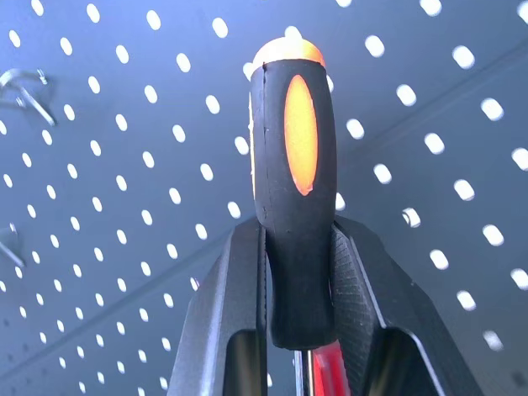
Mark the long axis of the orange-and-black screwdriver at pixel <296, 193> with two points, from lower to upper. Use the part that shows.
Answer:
<302, 350> and <289, 37>
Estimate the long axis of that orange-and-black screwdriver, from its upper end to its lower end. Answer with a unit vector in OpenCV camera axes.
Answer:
[0.04, 1.00, 0.05]
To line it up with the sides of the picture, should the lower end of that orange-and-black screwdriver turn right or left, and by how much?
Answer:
turn it 2 deg left
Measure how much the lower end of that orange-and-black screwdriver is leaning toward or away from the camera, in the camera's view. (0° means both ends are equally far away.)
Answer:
3 deg away
